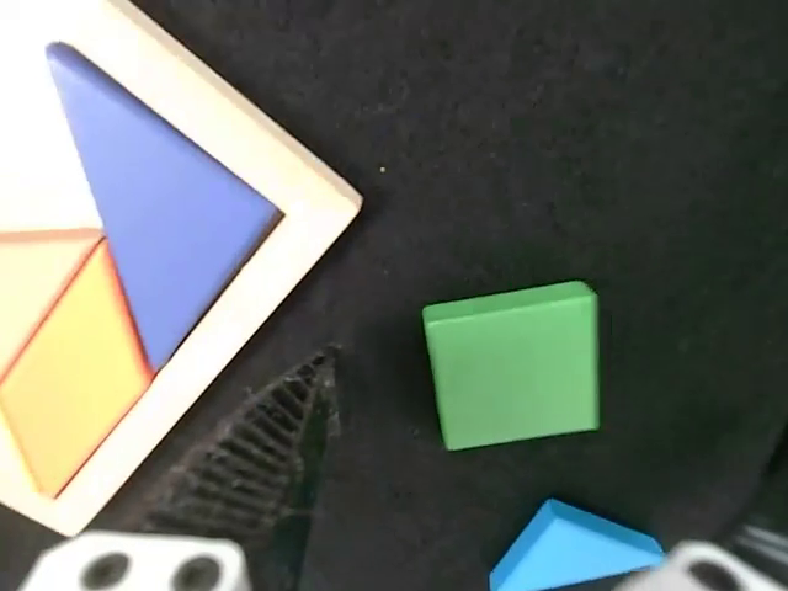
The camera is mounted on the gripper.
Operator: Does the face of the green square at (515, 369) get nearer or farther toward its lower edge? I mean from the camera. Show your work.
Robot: Normal (right, down, forward): [0.05, 0.42, -0.90]
Result: Farther
